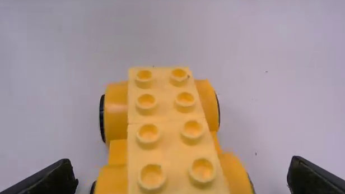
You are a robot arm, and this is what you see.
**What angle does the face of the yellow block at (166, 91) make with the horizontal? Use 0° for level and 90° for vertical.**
1°.

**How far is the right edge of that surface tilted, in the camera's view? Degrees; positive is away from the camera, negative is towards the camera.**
1

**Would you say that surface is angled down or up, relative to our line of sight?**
Up.

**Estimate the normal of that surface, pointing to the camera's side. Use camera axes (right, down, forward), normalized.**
(0.03, -0.69, -0.72)

